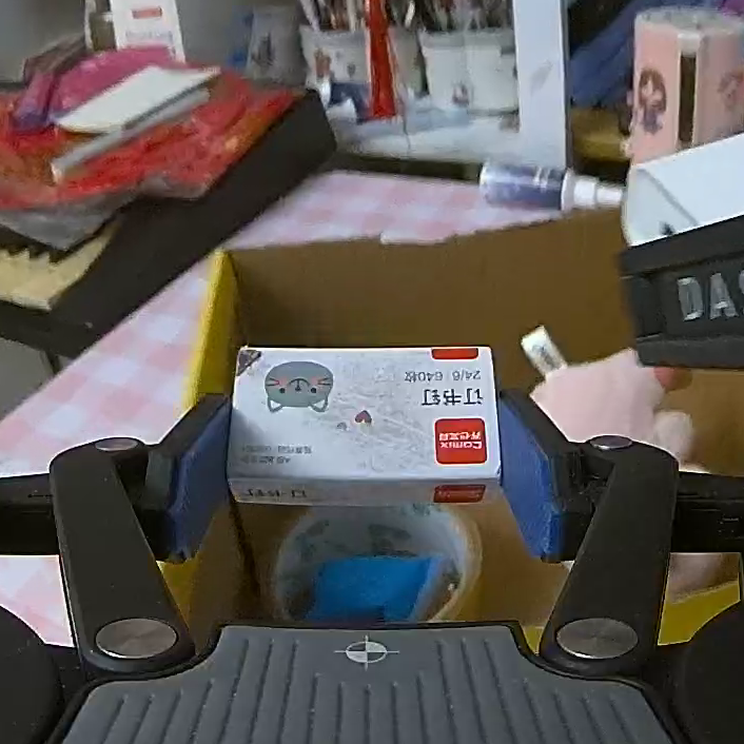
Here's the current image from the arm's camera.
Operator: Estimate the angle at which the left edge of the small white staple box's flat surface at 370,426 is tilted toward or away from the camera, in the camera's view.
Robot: away from the camera by 2 deg
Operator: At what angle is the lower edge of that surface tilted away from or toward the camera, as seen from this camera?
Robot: toward the camera by 30 deg
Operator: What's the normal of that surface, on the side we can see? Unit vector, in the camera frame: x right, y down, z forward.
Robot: (-0.03, -0.55, -0.83)
